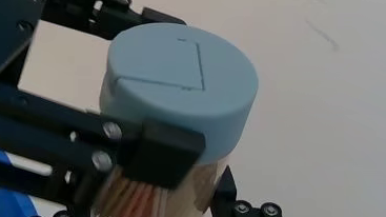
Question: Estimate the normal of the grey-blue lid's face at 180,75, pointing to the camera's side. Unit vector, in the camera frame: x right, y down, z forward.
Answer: [0.28, -0.70, -0.66]

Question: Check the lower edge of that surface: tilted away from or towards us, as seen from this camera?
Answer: towards

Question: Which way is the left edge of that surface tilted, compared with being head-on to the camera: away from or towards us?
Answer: towards

